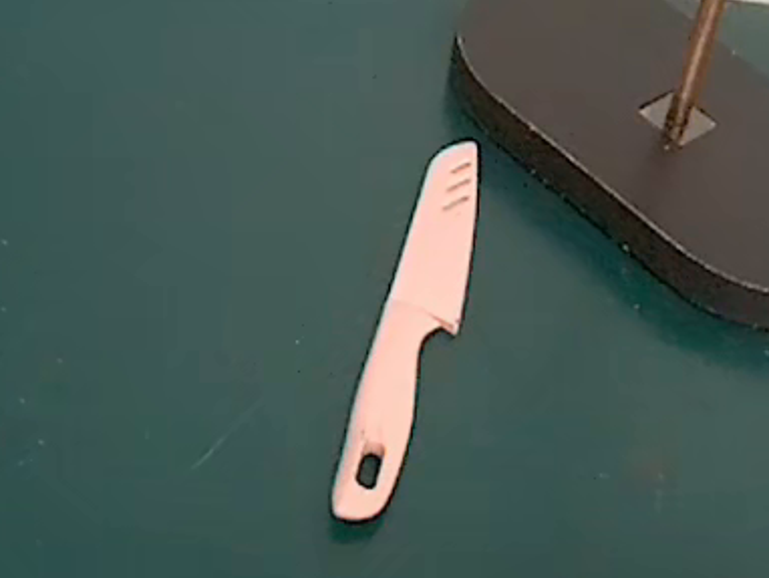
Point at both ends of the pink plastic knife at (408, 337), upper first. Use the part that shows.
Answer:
(469, 140) and (350, 522)
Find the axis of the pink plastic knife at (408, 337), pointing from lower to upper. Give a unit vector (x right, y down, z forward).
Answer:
x=0.24, y=-0.63, z=0.74
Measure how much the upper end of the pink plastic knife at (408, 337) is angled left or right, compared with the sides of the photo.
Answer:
17° right.
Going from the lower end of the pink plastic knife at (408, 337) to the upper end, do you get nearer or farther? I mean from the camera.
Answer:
Farther.
